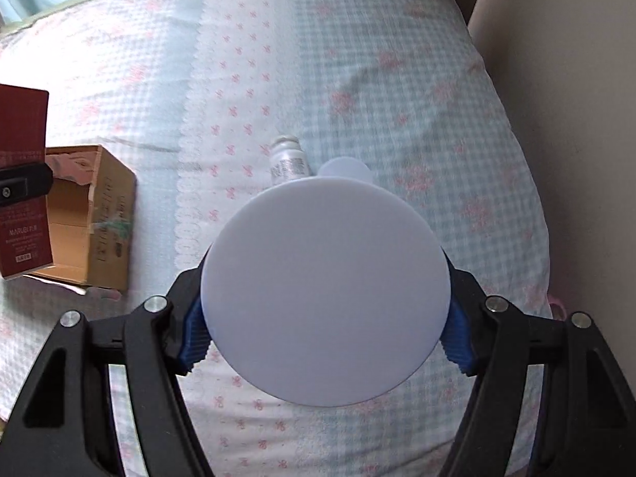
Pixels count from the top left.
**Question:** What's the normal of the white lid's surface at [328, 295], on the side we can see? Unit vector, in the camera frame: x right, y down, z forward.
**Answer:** [-0.01, 0.03, -1.00]

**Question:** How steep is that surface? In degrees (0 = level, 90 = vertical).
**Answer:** 11 deg

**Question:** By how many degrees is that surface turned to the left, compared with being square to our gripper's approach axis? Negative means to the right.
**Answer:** 0

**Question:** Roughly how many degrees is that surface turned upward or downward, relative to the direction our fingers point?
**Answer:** up by 27 deg

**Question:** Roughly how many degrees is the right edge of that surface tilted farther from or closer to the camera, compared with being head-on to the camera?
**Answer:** farther by 1 deg

